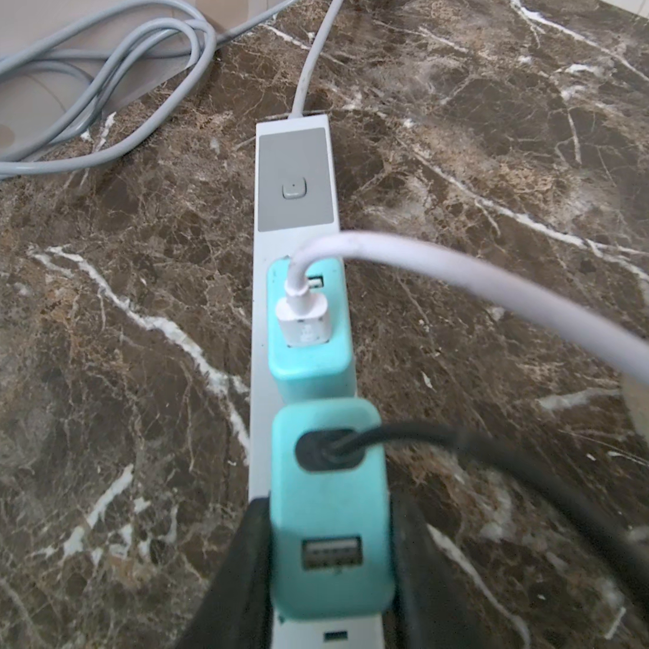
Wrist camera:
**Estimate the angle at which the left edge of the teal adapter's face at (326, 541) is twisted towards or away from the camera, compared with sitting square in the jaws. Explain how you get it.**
Normal (right, down, forward): [-0.03, -0.22, -0.98]
Line between the fingertips: [1.00, 0.01, -0.02]
Result: 1 degree away from the camera

